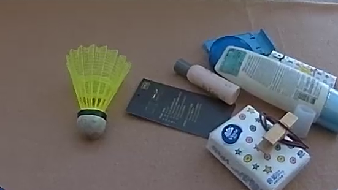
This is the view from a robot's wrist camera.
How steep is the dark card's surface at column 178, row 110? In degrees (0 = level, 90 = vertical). 2 degrees.
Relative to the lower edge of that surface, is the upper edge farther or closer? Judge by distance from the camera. Farther.
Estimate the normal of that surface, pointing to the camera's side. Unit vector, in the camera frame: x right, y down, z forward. [0.07, -0.65, -0.75]
